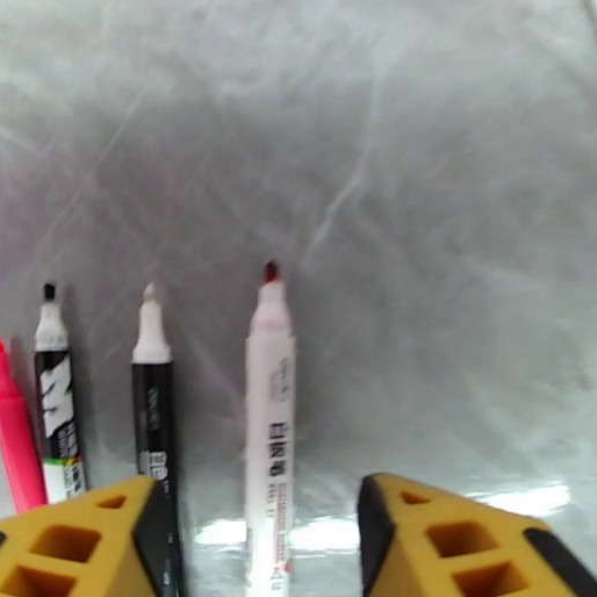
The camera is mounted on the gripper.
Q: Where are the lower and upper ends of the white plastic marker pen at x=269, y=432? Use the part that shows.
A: x=265, y=596 and x=273, y=261
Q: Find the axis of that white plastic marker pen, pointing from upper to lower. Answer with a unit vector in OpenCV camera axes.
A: (-0.02, 1.00, -0.08)
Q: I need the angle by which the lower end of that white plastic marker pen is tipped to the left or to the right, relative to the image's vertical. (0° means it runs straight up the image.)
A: left by 2 degrees
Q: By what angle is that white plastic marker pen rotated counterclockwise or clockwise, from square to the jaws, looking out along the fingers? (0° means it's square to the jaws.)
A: CW by 2 degrees
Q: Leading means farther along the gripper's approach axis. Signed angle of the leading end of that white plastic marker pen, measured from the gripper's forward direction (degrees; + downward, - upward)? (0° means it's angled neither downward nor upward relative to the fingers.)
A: -54
